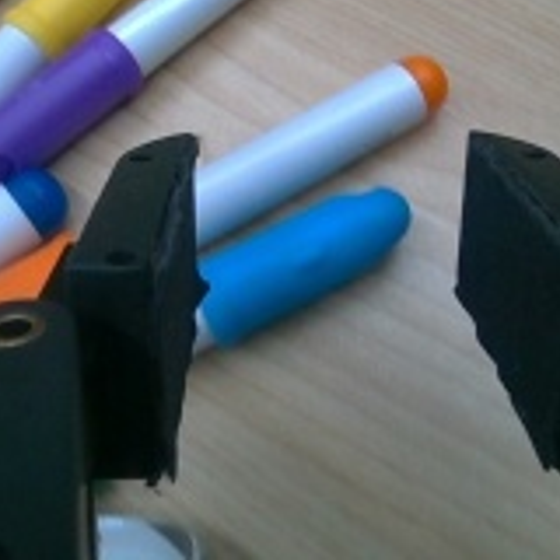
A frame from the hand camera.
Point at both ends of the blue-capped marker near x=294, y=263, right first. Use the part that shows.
x=406, y=201 and x=181, y=326

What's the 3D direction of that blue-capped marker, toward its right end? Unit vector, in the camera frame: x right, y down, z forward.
[0.87, -0.48, 0.16]

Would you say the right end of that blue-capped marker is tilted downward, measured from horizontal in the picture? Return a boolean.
False

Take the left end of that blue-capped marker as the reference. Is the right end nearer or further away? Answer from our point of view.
Further away.

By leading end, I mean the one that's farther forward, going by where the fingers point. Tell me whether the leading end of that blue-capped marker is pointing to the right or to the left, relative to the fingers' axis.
Right.

